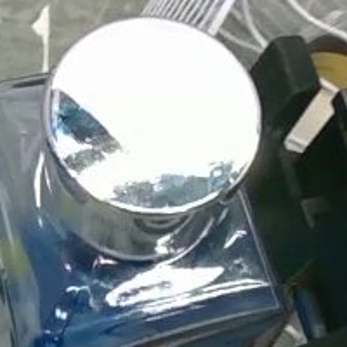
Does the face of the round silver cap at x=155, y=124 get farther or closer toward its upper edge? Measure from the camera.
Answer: farther
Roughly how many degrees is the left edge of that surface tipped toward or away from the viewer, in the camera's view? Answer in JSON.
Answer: {"direction": "toward", "degrees": 13}
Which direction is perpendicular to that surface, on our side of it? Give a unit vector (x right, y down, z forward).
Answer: [0.23, -0.30, -0.93]
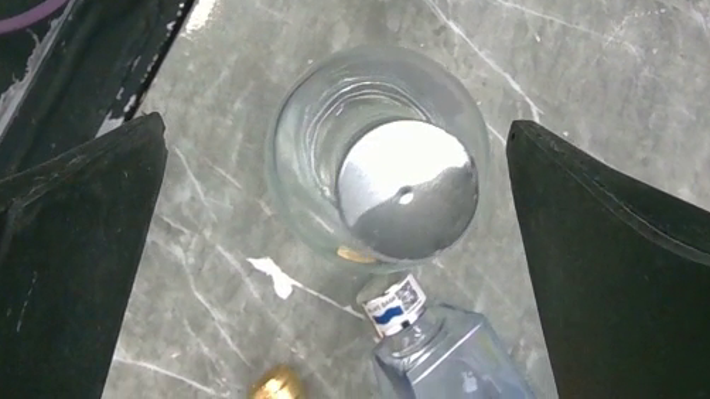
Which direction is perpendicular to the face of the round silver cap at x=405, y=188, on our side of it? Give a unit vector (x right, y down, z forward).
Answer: [0.03, 0.16, -0.99]
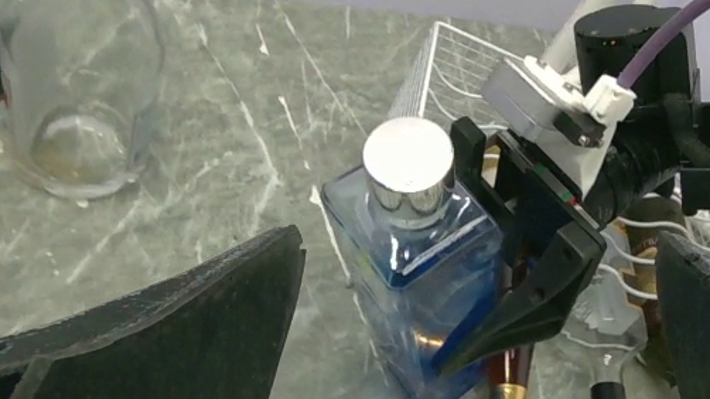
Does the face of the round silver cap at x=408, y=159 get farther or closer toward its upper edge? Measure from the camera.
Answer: farther
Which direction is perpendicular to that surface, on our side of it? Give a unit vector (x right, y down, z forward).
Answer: [-0.07, -0.48, -0.88]
